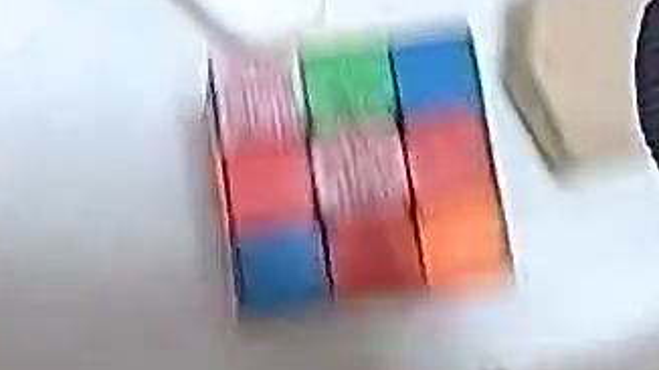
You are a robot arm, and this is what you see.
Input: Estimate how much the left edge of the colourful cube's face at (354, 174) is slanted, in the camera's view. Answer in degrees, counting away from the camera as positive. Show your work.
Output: Normal (right, down, forward): [0.10, -0.09, -0.99]
Result: -7
